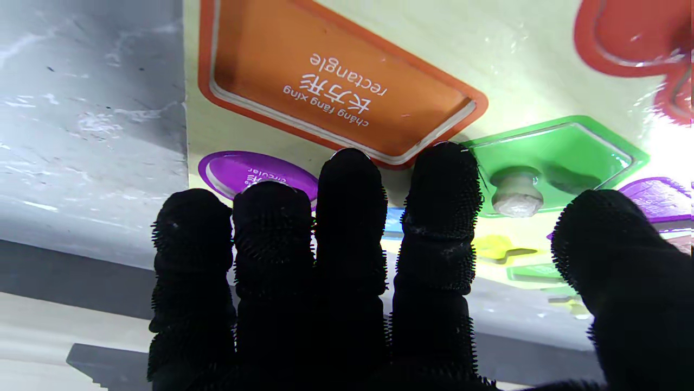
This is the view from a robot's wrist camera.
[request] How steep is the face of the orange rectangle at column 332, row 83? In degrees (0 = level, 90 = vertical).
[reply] 2°.
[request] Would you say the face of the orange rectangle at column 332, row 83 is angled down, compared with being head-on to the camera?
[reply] Yes.
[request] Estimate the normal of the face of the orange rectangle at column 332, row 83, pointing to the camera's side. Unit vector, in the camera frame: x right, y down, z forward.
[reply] [-0.11, 0.89, -0.44]
